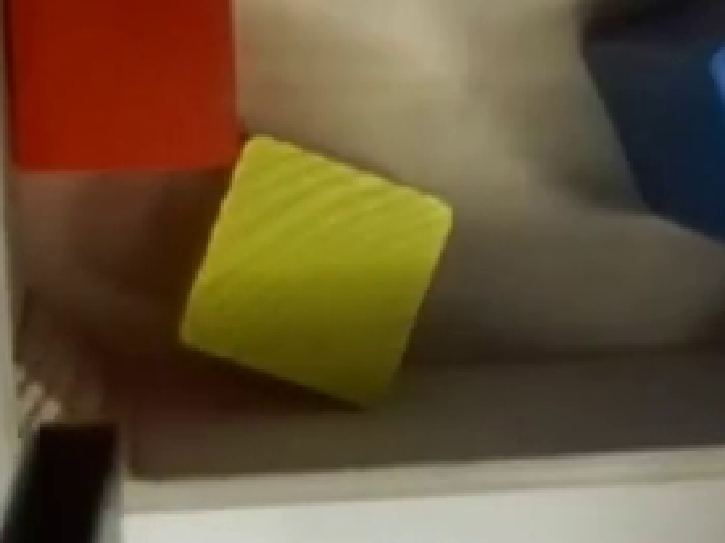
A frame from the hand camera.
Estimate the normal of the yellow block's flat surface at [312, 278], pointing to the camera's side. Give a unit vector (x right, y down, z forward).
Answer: (0.18, 0.20, -0.96)
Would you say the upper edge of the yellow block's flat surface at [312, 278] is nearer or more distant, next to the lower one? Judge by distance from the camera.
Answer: Nearer.
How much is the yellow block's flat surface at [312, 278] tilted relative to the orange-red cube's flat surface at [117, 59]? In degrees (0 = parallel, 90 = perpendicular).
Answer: 5°.
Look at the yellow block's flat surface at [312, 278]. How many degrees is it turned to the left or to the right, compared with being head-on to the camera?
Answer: 9° right.
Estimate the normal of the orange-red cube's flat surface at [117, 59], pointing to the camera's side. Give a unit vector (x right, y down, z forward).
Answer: (0.23, 0.14, -0.96)
